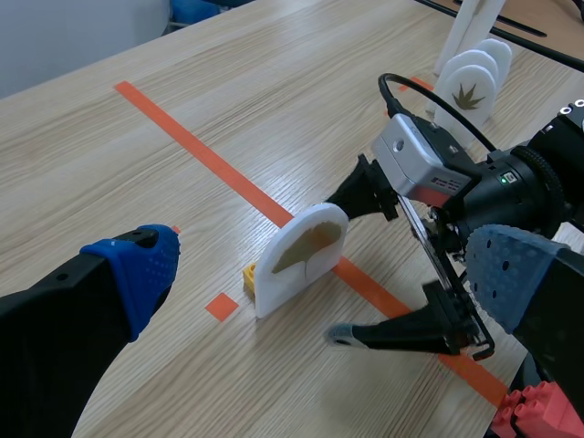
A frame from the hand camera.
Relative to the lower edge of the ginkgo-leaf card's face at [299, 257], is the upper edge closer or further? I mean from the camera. closer
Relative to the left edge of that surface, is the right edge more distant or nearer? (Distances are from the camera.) more distant
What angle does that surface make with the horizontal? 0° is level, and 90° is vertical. 84°
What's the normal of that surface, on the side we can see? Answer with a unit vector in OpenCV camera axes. (0.58, 0.62, -0.53)
